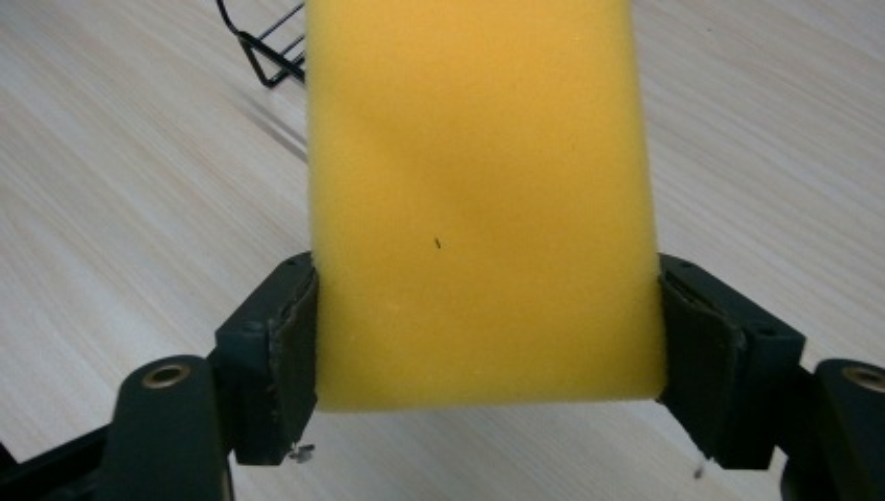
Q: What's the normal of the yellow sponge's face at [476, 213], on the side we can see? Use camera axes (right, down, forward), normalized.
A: (0.00, -0.07, -1.00)
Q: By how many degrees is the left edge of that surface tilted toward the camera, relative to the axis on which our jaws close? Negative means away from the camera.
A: -1
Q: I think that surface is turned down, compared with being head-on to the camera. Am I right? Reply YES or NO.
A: NO
